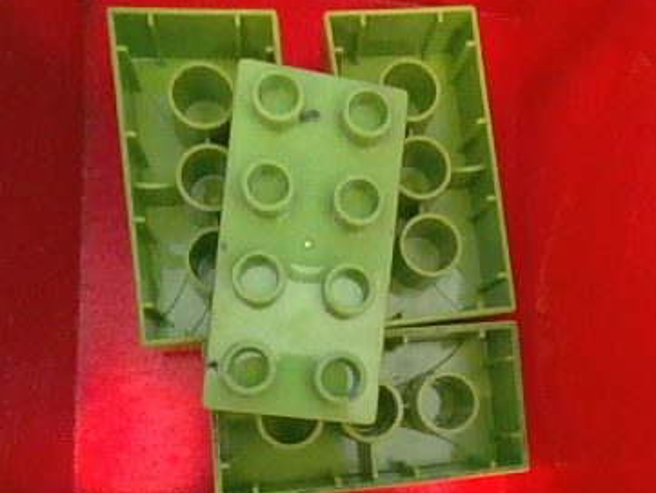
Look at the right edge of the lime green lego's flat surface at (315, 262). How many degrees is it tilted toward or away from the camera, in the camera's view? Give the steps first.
Normal (right, down, forward): (0.08, -0.23, -0.97)
Result: 4 degrees away.

